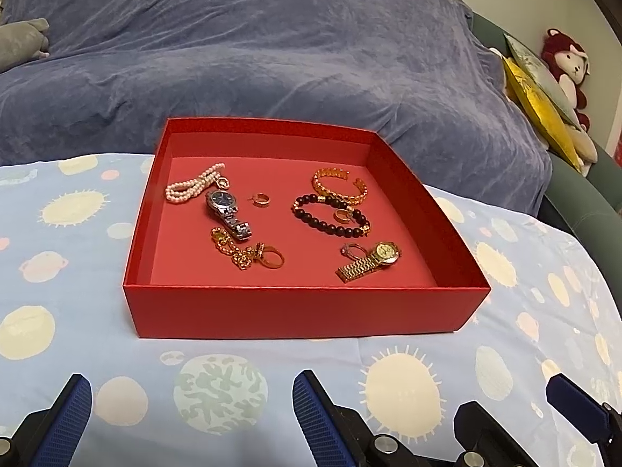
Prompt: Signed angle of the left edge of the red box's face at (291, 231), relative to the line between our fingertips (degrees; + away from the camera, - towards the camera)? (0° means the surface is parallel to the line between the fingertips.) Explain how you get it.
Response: Normal (right, down, forward): (0.21, -0.75, -0.63)
Line between the fingertips: (0.93, 0.04, 0.35)
Result: 3

